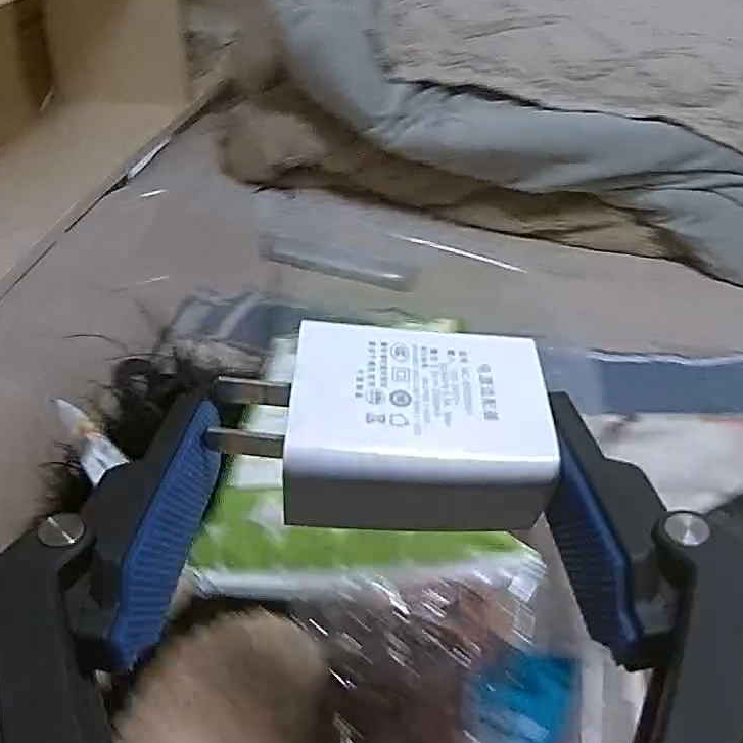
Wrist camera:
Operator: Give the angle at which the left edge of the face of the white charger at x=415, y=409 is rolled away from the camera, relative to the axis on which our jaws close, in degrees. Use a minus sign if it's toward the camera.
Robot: -4
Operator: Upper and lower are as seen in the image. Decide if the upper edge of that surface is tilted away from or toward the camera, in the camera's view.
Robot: Away
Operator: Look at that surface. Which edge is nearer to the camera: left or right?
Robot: Left
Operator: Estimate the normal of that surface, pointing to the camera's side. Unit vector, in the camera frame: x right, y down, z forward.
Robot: (0.09, -0.64, -0.76)
